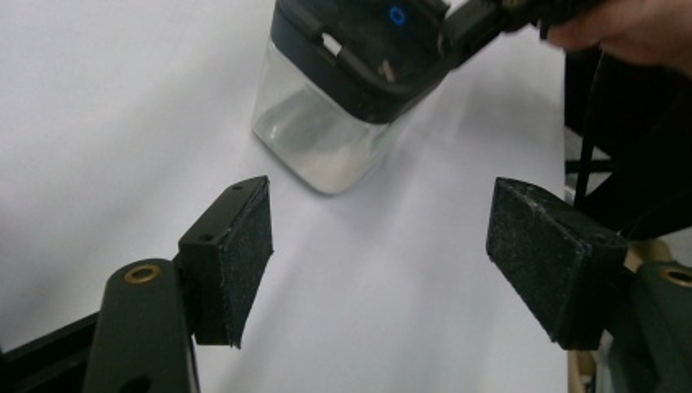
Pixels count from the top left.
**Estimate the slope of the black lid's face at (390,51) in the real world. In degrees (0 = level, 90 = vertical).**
4 degrees

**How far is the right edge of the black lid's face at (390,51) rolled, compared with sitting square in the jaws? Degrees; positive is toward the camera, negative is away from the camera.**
-21

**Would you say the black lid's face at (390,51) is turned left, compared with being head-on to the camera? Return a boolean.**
false

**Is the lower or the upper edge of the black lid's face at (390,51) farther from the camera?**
upper

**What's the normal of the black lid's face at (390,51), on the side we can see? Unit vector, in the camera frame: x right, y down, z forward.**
x=0.36, y=-0.41, z=-0.83

